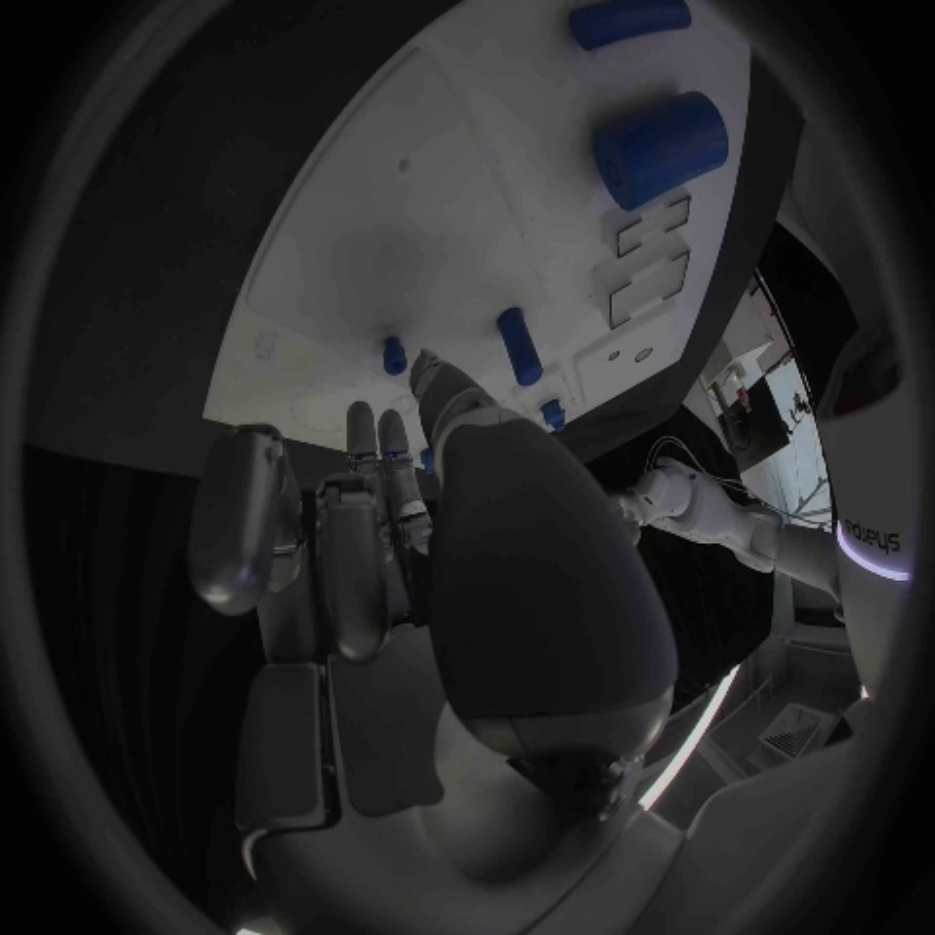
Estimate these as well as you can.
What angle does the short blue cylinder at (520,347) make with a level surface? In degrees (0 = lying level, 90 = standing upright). 86 degrees
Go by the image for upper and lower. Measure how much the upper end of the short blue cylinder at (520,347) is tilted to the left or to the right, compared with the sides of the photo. left by 19 degrees
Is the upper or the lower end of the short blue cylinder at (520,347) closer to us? lower
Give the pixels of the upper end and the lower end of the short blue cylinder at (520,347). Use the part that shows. (507,311) and (532,384)
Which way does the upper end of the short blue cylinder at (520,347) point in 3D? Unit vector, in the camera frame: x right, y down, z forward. [-0.28, -0.94, 0.20]
